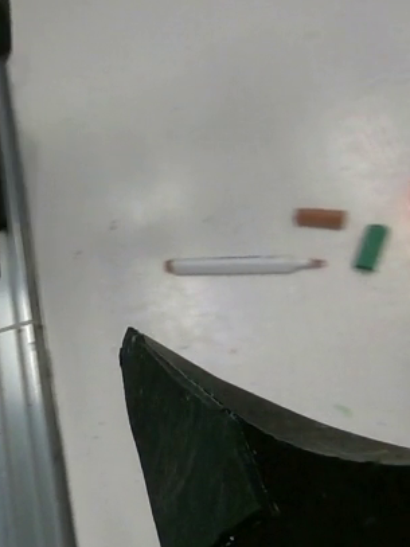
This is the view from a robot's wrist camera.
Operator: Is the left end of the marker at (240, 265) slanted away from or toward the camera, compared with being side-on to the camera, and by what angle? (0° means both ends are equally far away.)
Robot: 12 degrees away
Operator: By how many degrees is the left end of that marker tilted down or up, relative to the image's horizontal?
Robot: 2 degrees down
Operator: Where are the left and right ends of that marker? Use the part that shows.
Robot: (164, 267) and (325, 263)
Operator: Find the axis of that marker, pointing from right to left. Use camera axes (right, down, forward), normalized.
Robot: x=-0.97, y=0.02, z=0.26
